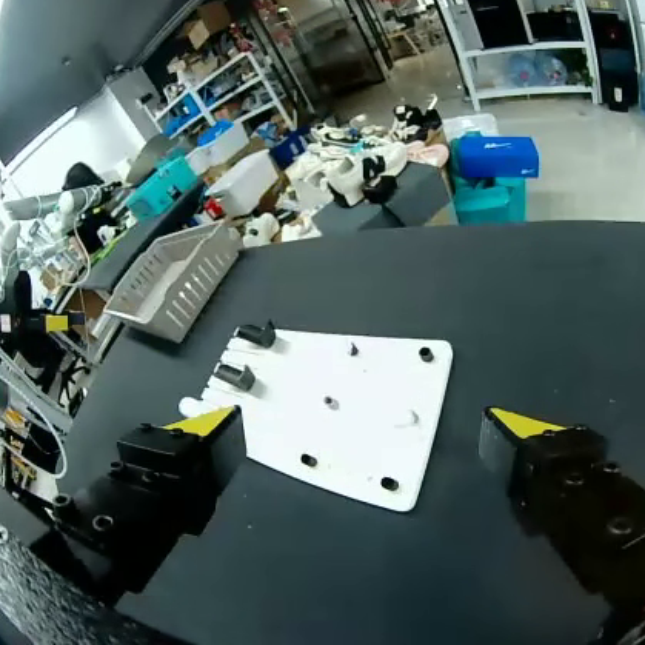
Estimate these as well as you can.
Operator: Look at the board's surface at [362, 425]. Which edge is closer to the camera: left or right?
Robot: Right.
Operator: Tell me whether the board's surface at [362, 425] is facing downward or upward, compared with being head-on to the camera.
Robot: Up.
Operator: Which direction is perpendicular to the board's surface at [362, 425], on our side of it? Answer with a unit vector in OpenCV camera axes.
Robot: [-0.47, -0.57, -0.67]
